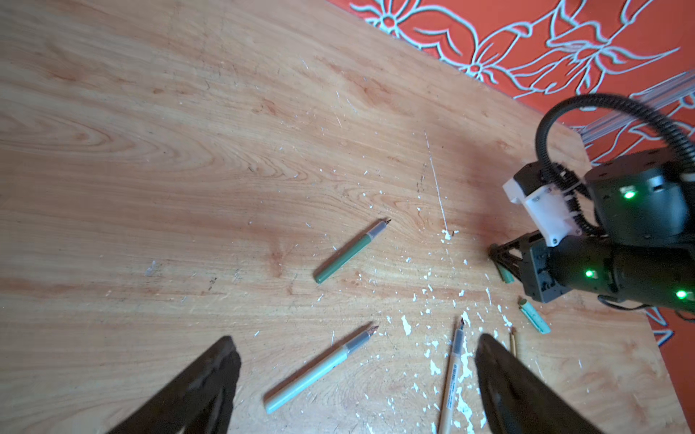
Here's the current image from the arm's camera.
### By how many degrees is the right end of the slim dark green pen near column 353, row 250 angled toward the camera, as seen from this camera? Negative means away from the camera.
-26

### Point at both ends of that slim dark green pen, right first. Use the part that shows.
column 389, row 219 and column 316, row 282

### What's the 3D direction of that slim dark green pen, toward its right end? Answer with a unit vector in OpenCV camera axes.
x=0.72, y=-0.51, z=0.47

